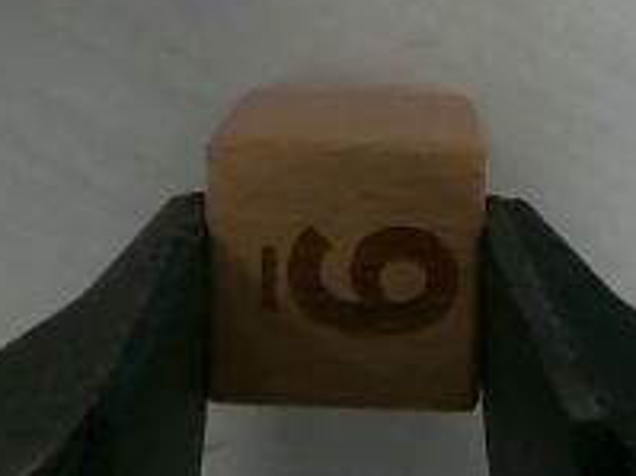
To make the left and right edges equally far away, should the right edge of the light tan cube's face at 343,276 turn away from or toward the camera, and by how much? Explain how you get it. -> Normal (right, down, forward): x=-0.08, y=0.26, z=-0.96
Result: Turn it away from the camera by 3°.
